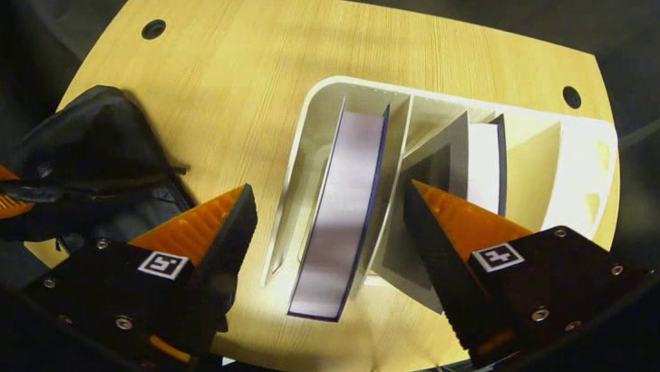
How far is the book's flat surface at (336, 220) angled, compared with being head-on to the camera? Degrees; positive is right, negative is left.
3
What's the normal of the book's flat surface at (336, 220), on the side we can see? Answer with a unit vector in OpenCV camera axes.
[0.03, -0.14, -0.99]
